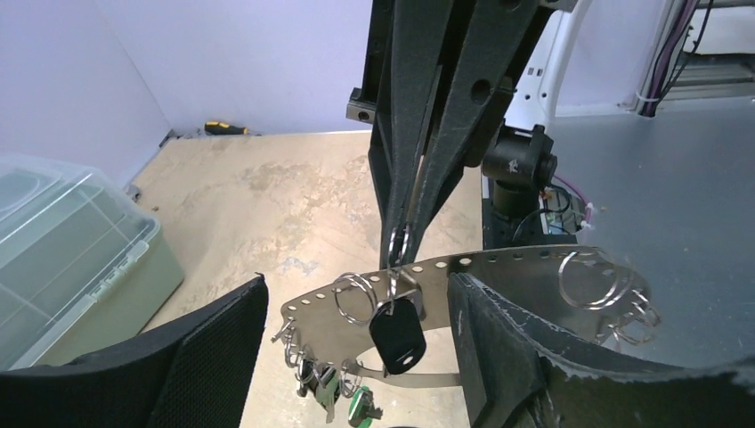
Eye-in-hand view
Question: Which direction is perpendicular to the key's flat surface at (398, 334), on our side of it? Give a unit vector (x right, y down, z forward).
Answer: [0.01, 0.16, -0.99]

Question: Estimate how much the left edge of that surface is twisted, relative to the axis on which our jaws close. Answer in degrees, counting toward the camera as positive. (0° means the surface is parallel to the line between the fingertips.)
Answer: 1

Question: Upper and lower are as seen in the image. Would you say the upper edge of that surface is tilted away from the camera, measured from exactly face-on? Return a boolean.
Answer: False

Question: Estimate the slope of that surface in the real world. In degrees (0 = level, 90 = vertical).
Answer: 55°.

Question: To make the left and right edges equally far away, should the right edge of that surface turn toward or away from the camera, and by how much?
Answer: Turn it 4° toward the camera.

